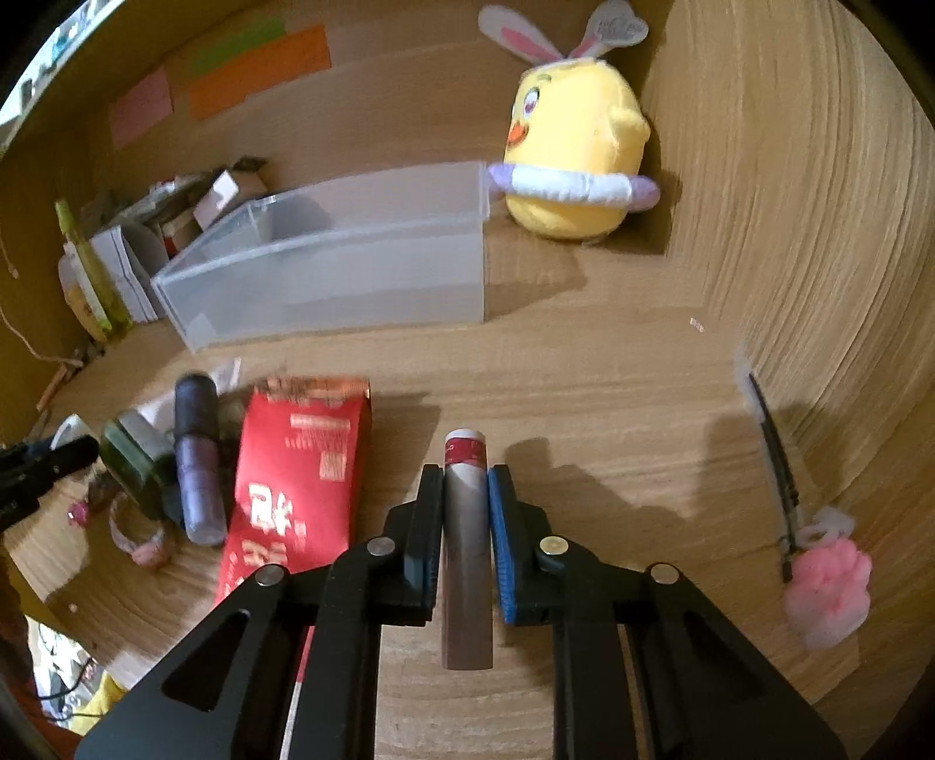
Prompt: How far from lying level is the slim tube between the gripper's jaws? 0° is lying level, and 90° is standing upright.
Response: 6°

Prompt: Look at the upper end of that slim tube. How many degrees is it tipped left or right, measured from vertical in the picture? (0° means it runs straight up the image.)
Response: 1° left

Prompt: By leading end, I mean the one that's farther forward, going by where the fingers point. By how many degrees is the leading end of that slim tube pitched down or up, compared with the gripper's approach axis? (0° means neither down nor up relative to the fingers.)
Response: 37° up

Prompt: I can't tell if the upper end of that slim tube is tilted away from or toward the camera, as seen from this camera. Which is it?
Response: away from the camera

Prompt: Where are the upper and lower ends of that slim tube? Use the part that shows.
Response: <463, 428> and <469, 671>

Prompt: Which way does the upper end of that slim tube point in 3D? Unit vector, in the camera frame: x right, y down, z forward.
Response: x=-0.03, y=-0.78, z=0.63

